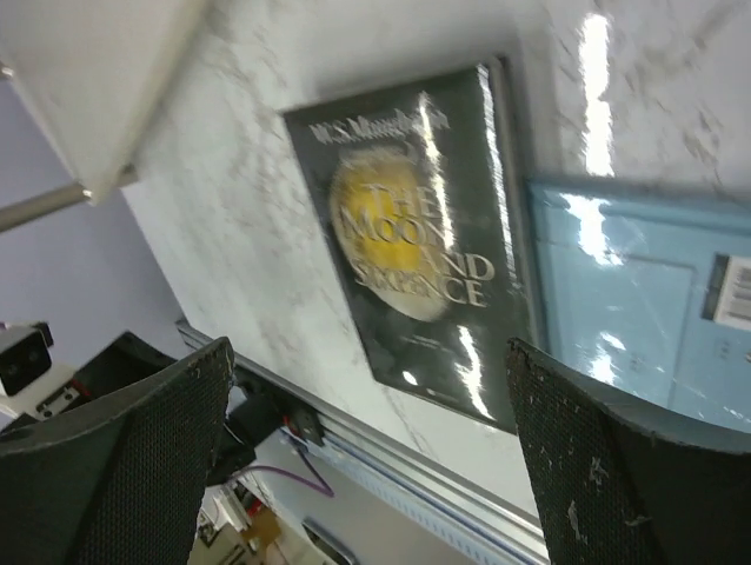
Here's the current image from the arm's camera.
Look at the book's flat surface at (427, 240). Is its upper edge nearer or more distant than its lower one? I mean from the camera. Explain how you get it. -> Normal (right, down, forward): (-0.66, 0.49, -0.58)
Result: nearer
